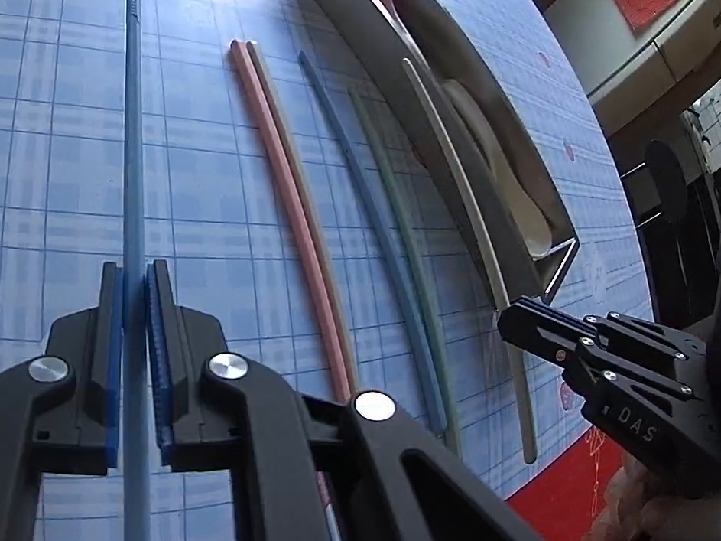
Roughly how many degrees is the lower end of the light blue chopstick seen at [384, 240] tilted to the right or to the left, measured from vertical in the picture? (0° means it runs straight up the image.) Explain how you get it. Ends: lower [442, 435]; upper [299, 52]
Result: right by 20°
